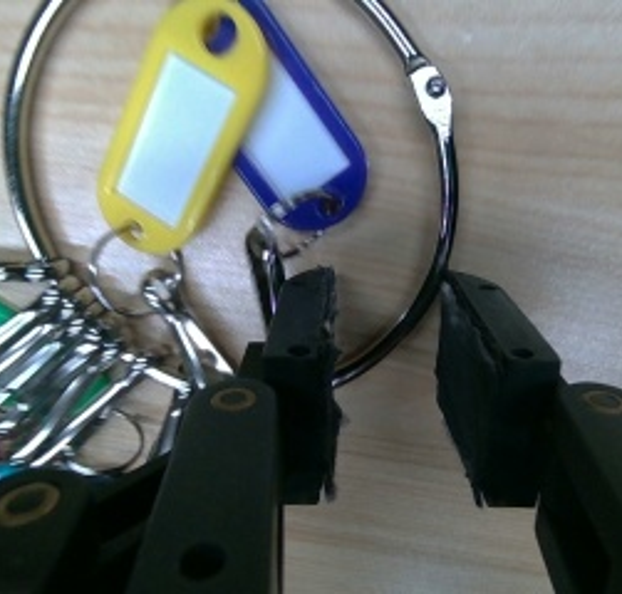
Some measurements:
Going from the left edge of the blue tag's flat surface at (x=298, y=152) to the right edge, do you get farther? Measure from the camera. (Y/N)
N

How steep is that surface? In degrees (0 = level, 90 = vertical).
2°

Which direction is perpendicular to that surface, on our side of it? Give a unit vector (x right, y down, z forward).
x=-0.16, y=0.32, z=-0.93

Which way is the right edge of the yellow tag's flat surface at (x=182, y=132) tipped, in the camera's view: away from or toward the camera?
toward the camera

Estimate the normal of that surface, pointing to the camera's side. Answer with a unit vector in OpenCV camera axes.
x=-0.14, y=0.35, z=-0.93

